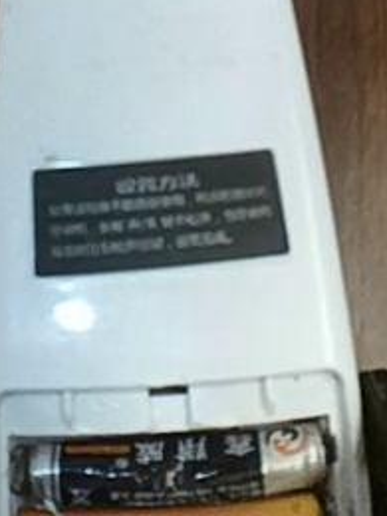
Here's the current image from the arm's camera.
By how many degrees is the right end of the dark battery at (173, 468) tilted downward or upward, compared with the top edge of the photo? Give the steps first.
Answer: Ends: right (332, 454); left (12, 468)
Result: 3° upward
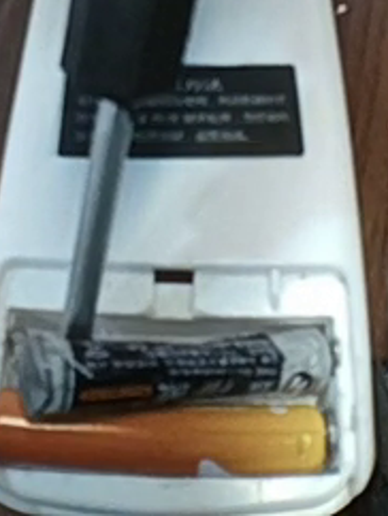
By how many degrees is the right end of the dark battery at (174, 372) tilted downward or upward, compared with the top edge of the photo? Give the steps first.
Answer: Ends: right (333, 353); left (14, 380)
Result: 5° upward
